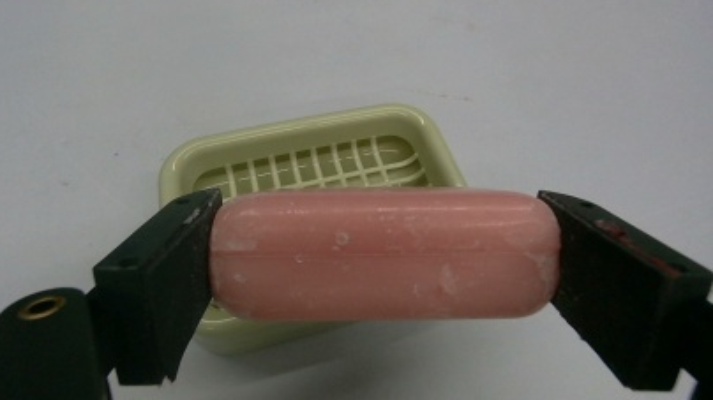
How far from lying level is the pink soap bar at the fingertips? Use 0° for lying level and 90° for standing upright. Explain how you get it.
Ends: left <210, 269>; right <562, 265>
Axis, right to left (right, down, forward): x=-1.00, y=0.01, z=-0.04
Up: x=0.08, y=-0.49, z=-0.87
Result: 3°

